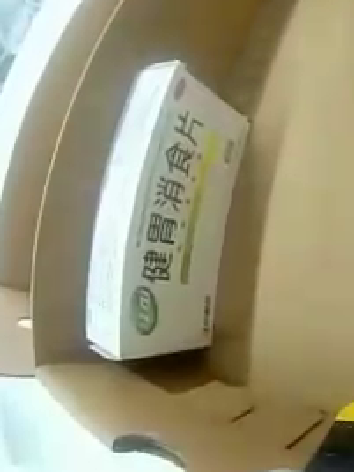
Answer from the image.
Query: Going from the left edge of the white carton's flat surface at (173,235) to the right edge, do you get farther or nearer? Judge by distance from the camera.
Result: farther
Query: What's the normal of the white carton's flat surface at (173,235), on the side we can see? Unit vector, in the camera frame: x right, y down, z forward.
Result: [0.69, 0.12, -0.72]
